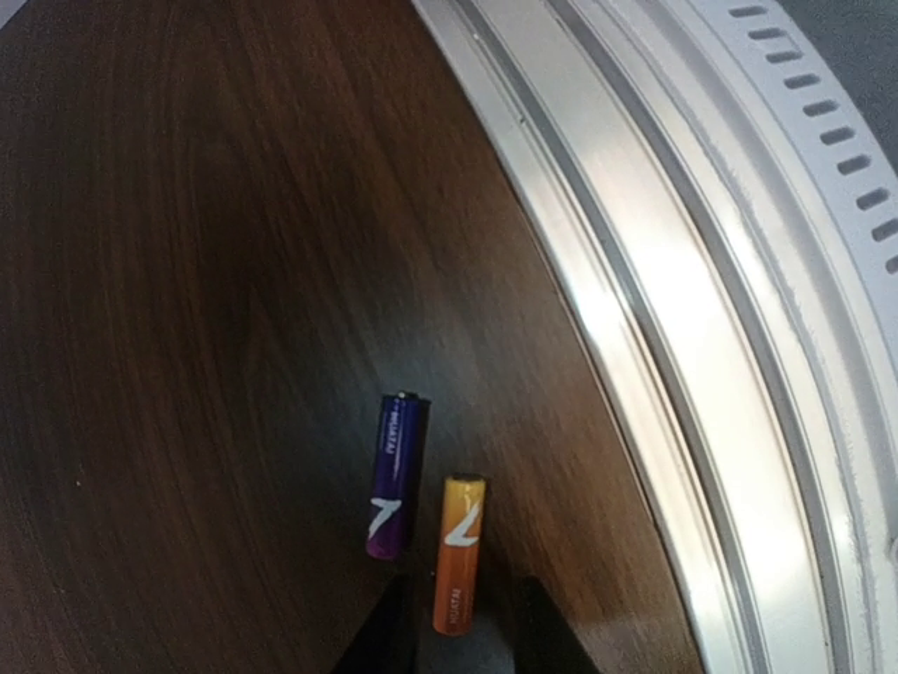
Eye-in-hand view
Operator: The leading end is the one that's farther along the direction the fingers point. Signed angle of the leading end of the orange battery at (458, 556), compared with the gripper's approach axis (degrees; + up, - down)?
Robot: 60
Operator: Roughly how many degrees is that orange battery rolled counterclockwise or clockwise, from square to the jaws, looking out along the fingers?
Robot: 5° clockwise
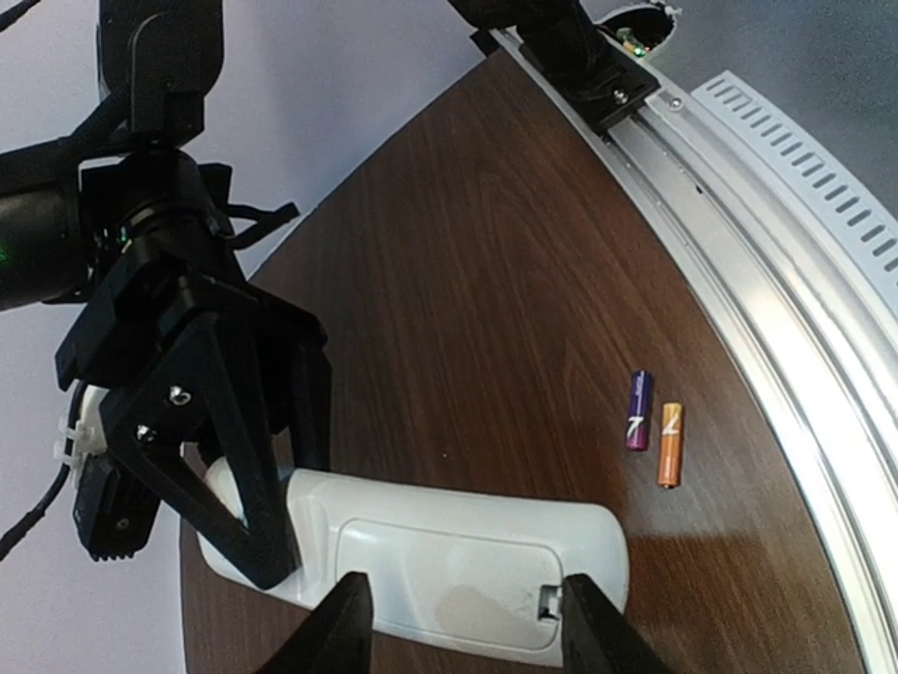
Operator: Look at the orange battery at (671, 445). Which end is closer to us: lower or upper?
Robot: Lower
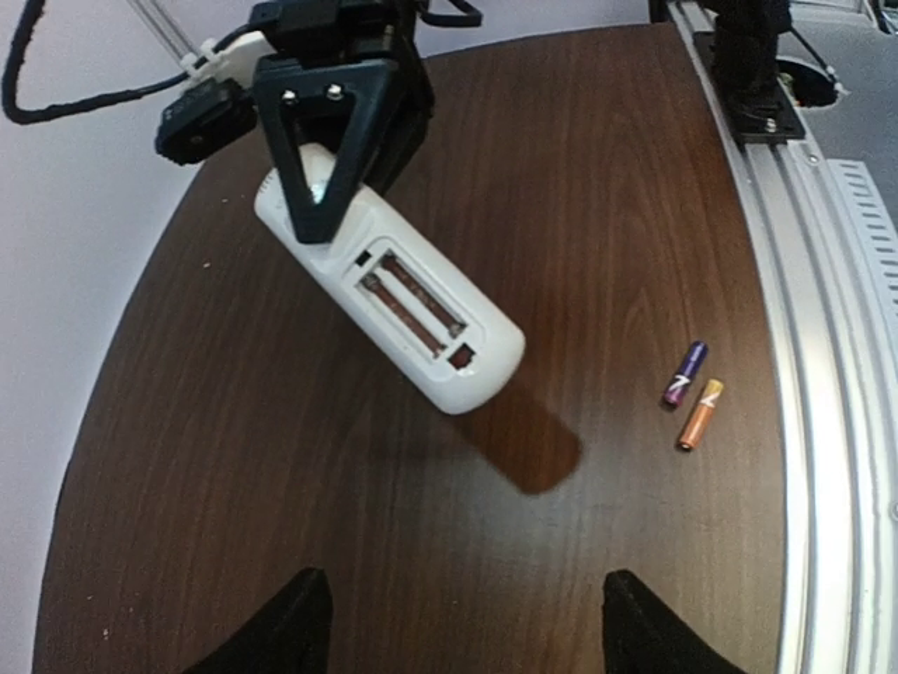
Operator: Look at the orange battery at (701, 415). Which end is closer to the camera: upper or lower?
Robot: Lower
